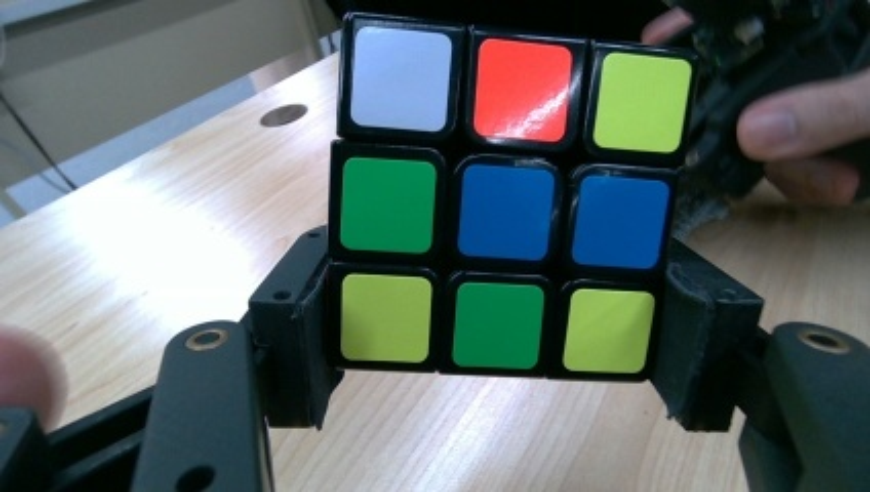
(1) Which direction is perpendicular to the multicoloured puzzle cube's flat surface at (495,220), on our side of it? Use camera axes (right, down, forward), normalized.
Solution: [-0.01, 0.13, -0.99]
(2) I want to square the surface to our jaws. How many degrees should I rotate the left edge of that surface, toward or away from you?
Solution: turn it toward me by 1°
